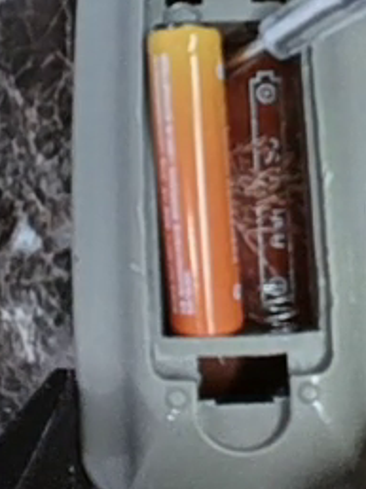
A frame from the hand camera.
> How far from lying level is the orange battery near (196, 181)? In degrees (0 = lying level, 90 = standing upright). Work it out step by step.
Ends: lower (210, 335); upper (184, 26)
Axis, upper to lower (right, down, forward): (0.08, 1.00, 0.05)
Up: (-0.07, -0.03, -1.00)
Result: 5°.
